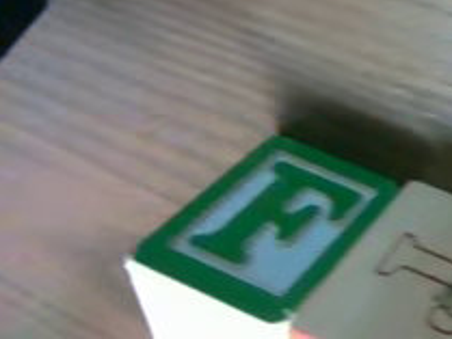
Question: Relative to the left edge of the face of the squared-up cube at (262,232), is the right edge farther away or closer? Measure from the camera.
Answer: closer

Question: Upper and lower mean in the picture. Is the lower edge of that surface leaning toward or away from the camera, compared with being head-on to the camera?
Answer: toward the camera

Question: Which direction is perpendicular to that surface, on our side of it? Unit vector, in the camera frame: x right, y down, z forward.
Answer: x=-0.22, y=-0.69, z=-0.69

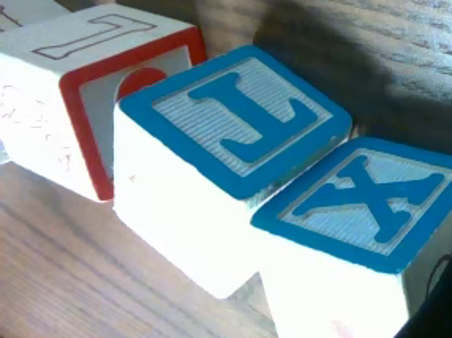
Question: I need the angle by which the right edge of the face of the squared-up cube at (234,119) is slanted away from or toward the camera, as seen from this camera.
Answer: away from the camera by 2 degrees

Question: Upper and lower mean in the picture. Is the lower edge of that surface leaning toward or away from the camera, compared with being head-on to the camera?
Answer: toward the camera

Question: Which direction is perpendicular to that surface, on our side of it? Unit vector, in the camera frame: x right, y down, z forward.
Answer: x=0.00, y=-0.63, z=-0.78

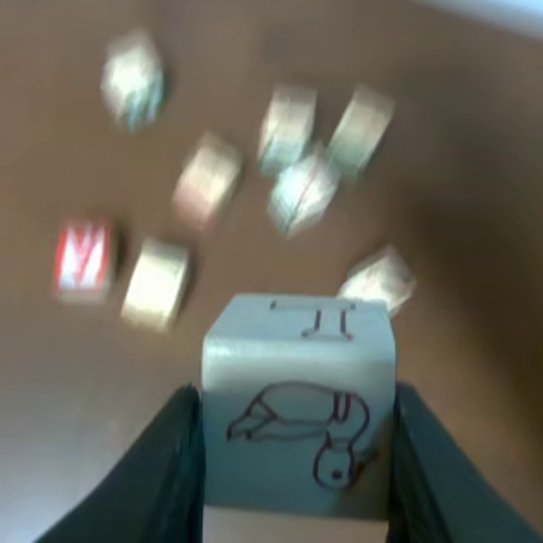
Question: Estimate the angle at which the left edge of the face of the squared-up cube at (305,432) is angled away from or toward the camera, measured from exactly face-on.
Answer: away from the camera by 4 degrees

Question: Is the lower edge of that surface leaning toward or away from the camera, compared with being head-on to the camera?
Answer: away from the camera

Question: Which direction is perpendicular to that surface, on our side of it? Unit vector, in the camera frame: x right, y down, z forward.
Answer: x=-0.12, y=0.20, z=-0.97

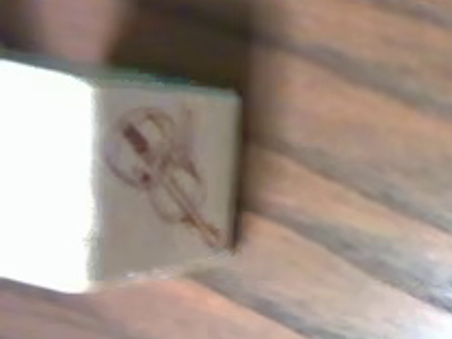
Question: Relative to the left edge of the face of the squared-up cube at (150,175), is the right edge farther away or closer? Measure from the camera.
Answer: farther away

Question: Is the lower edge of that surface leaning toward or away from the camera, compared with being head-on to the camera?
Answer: away from the camera

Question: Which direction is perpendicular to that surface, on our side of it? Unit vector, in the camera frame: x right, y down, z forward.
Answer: x=0.76, y=0.17, z=-0.63

